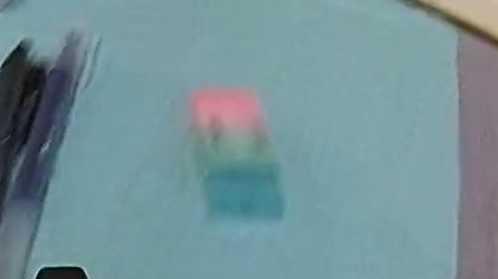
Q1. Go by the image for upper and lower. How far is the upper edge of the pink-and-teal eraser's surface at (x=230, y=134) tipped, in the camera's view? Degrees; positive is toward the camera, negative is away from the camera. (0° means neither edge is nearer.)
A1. -54

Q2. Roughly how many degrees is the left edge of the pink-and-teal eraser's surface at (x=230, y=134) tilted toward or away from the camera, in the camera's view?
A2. 6 degrees toward the camera.

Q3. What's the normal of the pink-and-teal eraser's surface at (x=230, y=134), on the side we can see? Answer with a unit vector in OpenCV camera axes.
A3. [0.08, -0.80, -0.59]

